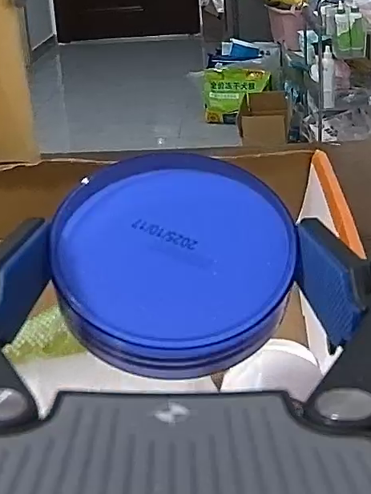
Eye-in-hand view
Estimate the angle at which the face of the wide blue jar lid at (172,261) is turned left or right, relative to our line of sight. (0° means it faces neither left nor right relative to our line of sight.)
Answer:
4 deg right
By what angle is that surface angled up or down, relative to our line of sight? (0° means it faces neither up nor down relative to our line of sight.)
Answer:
39 deg up
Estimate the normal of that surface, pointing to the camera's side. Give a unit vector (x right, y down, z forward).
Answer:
x=0.07, y=-0.64, z=-0.76
